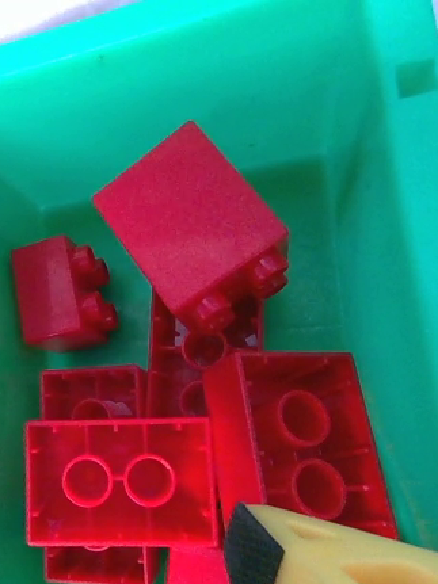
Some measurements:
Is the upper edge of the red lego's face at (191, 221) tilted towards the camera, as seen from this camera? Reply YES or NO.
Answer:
NO
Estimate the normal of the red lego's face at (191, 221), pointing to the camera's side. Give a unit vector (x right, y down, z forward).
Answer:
[-0.09, -0.24, -0.97]
